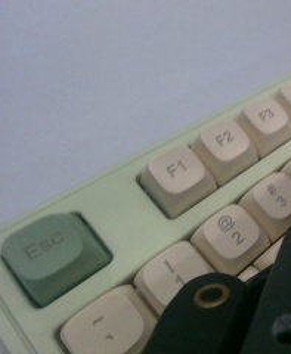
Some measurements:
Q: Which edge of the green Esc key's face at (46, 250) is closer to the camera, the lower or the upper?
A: The lower edge.
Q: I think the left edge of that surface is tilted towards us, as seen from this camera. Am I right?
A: No.
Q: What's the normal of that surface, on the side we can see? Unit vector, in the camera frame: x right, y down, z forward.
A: [-0.08, -0.41, -0.91]
